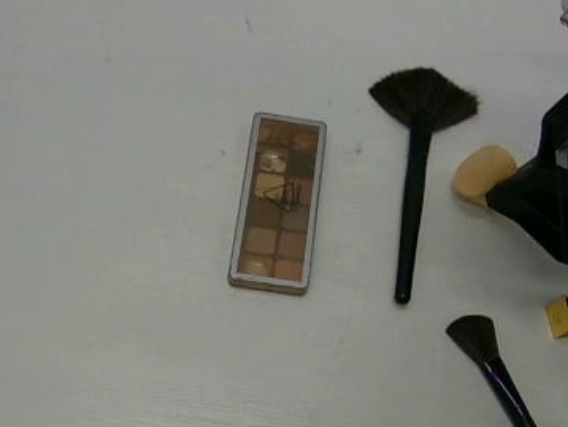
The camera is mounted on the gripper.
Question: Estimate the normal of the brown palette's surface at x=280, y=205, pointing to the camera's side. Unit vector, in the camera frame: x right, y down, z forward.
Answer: x=0.07, y=-0.52, z=-0.85

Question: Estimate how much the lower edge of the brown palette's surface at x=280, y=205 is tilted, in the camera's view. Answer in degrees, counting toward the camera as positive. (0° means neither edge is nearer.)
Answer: 32

